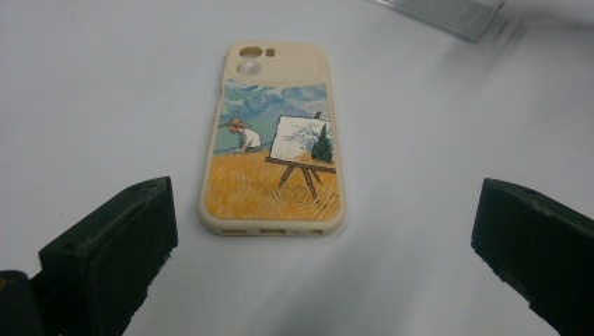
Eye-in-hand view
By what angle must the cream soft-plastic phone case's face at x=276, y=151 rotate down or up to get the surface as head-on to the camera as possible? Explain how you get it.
Normal (right, down, forward): [0.08, -0.59, -0.81]
Result: turn it 39 degrees down

